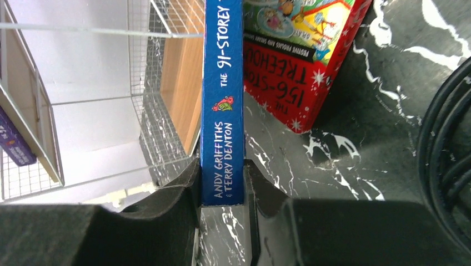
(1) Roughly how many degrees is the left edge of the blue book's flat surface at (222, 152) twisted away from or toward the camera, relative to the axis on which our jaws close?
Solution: 4° toward the camera
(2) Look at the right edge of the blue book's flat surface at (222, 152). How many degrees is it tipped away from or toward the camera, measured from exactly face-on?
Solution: 2° away from the camera
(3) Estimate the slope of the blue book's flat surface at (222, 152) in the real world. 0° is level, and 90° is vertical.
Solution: 65°
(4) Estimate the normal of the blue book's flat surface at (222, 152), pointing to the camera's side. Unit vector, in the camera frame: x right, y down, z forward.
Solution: x=0.08, y=-0.04, z=-1.00
